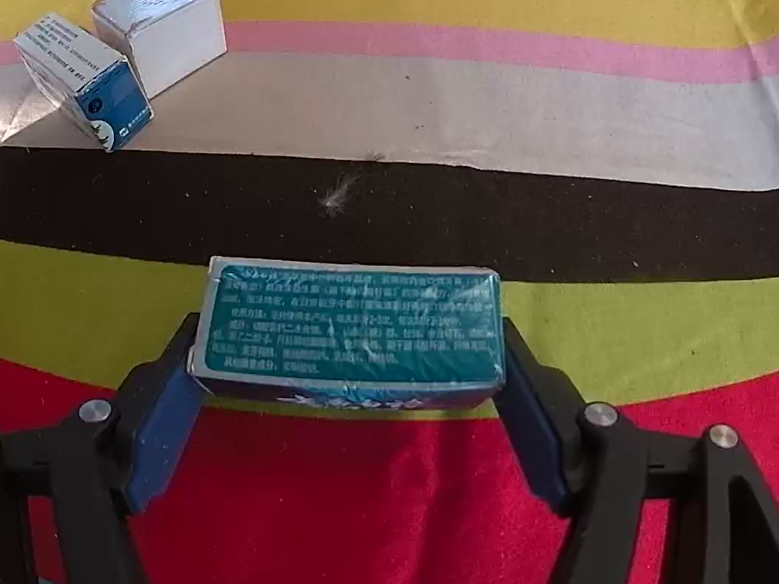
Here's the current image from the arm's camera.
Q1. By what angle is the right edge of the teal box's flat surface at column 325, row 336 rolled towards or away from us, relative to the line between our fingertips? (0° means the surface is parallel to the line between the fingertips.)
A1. Towards by 2 degrees.

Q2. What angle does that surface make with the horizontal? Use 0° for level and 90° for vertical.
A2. 4 degrees.

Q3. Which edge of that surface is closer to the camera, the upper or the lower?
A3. Lower.

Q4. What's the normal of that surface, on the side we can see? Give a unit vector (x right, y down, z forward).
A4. (0.04, -0.40, -0.92)

